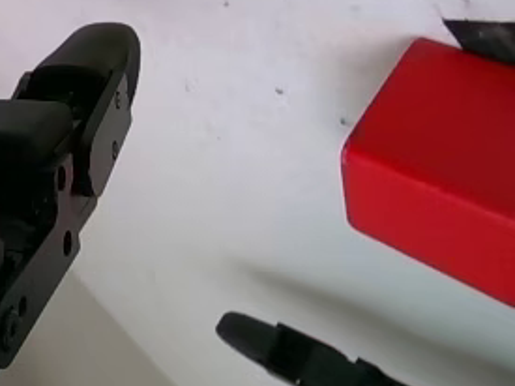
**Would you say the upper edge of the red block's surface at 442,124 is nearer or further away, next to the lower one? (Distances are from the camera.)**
further away

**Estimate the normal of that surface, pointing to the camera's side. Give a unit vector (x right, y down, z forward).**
x=-0.07, y=-0.52, z=-0.85

